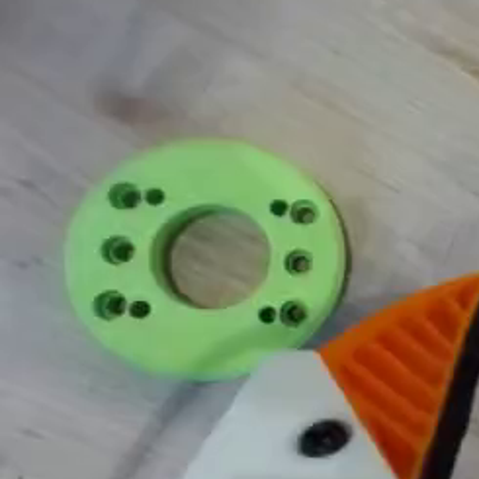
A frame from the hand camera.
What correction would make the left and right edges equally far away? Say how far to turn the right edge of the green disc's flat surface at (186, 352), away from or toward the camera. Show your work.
Normal (right, down, forward): x=-0.14, y=-0.10, z=-0.99
Result: turn it away from the camera by 11 degrees
